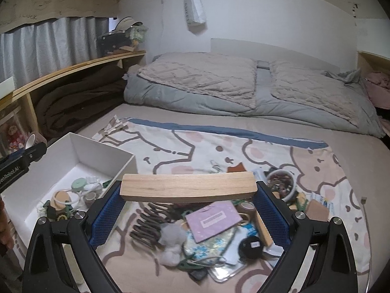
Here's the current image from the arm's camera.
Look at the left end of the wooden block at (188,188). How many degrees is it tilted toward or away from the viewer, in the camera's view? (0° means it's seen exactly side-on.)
2 deg toward
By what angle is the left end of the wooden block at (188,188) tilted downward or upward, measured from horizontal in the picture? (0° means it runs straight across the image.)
0 deg
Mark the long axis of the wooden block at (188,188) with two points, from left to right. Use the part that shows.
(120,185) and (256,185)
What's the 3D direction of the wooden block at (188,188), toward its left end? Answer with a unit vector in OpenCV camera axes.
x=-1.00, y=0.00, z=-0.07
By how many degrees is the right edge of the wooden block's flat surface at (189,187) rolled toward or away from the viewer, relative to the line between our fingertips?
2 deg away
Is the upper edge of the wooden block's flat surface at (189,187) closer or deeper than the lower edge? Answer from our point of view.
deeper
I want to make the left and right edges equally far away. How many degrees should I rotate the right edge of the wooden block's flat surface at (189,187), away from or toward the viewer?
turn it 2 deg toward the viewer
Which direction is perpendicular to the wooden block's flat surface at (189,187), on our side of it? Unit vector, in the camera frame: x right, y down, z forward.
x=0.06, y=-0.62, z=-0.78
